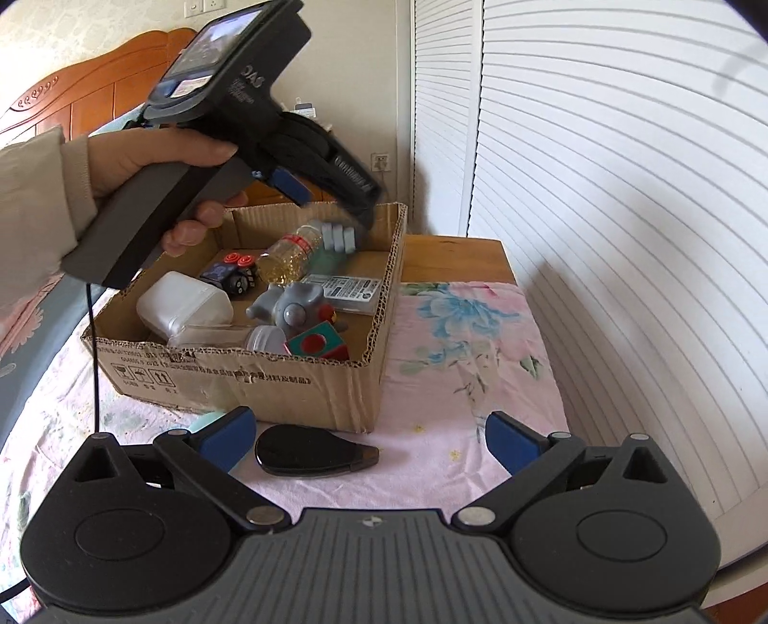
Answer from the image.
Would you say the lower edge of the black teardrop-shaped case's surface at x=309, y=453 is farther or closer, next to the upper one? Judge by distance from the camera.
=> Closer
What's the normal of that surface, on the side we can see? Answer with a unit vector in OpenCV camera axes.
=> [0.00, -0.75, -0.66]
